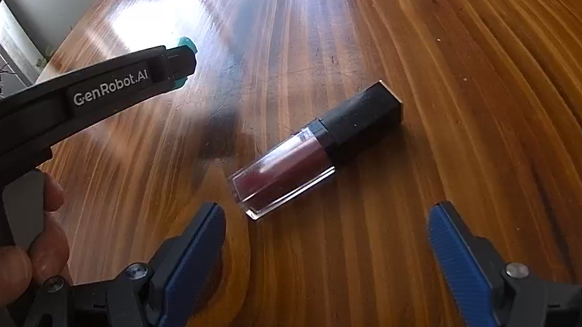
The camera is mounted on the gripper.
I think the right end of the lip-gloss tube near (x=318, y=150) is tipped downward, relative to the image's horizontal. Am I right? Nope.
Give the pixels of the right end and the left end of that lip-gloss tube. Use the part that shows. (x=397, y=96) and (x=238, y=203)
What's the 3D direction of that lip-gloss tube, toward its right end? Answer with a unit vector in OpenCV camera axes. x=0.83, y=-0.55, z=-0.11
